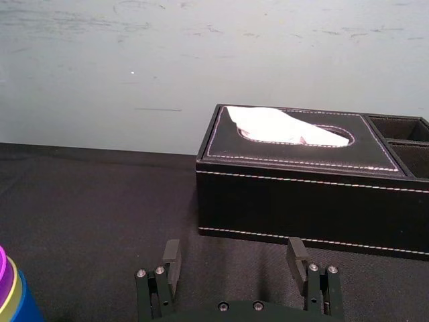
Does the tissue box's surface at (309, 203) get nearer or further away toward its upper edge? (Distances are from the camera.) nearer
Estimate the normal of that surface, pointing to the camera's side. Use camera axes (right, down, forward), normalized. x=-0.16, y=0.57, z=-0.81
